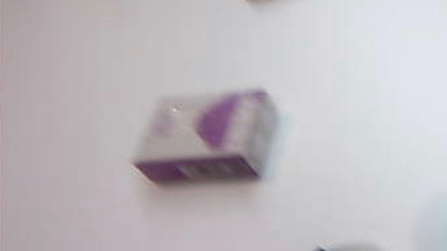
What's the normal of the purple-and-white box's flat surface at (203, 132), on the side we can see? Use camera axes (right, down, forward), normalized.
x=-0.43, y=-0.61, z=-0.67
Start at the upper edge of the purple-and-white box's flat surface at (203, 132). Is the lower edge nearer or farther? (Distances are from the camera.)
Nearer
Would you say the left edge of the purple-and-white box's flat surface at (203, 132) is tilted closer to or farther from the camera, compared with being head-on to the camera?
Farther from the camera
